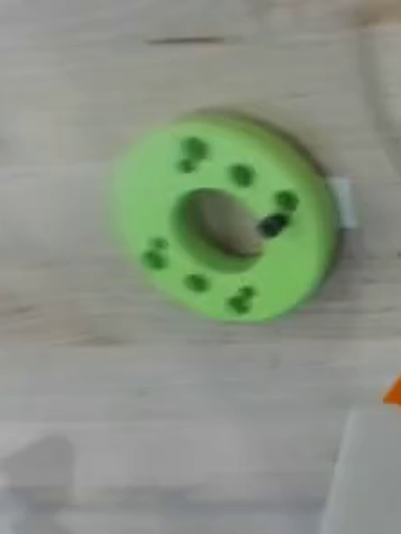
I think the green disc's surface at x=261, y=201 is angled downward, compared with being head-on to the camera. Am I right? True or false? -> True
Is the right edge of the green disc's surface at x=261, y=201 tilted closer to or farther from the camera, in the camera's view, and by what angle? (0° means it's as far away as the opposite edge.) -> 24 degrees closer to the camera
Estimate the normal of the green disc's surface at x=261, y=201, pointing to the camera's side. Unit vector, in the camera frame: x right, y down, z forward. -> [-0.44, 0.44, -0.78]
